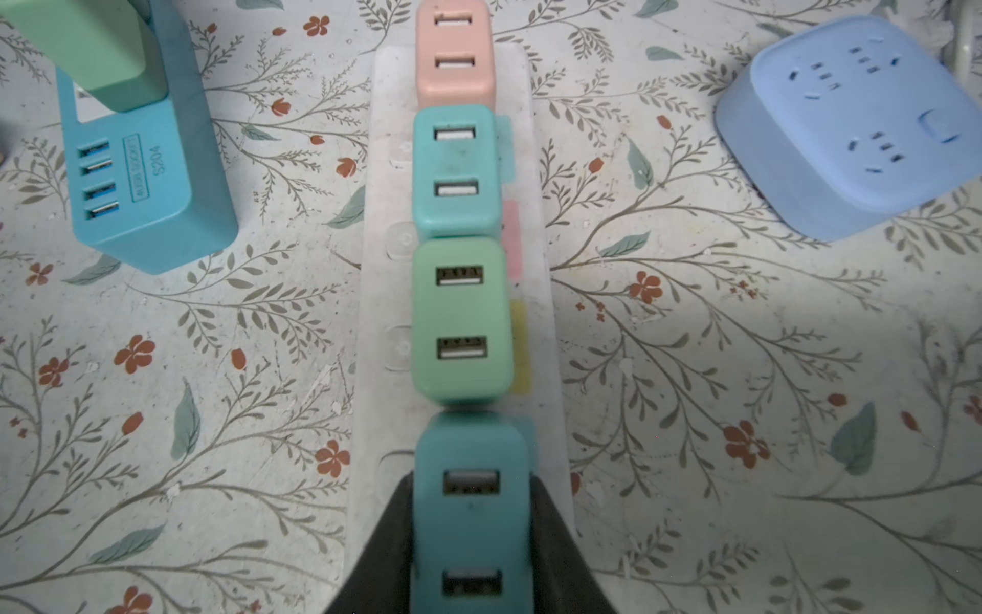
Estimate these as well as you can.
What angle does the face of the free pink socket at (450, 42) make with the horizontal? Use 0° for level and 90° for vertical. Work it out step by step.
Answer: Normal (right, down, forward): x=0.06, y=-0.29, z=-0.96
Up: x=0.06, y=-0.27, z=-0.96
Result: 1°
